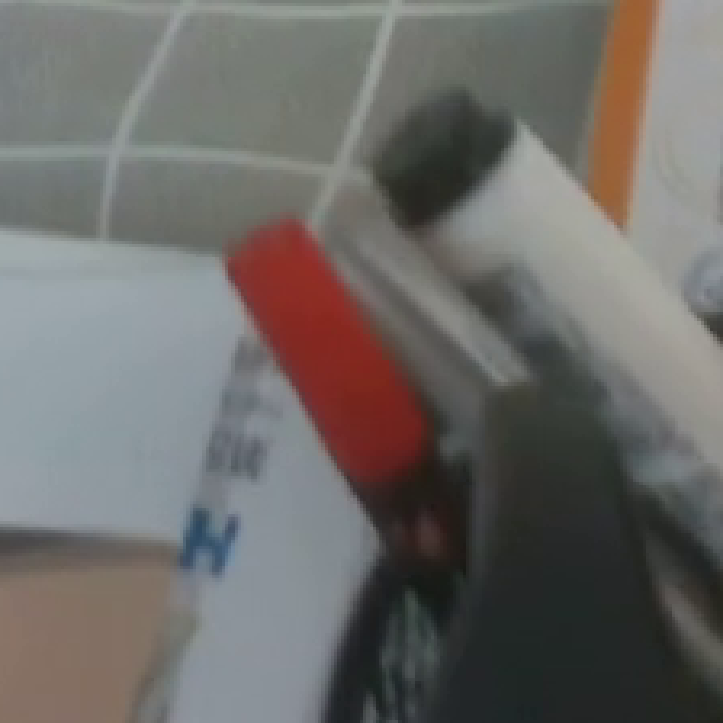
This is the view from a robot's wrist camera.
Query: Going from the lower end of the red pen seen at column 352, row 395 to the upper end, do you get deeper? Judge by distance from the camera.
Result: nope
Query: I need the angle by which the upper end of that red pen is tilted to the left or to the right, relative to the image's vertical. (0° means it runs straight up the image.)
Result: to the left by 30°
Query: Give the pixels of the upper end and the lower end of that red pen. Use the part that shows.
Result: column 257, row 231 and column 451, row 564
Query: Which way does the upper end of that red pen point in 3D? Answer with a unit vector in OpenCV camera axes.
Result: x=-0.47, y=-0.82, z=-0.33
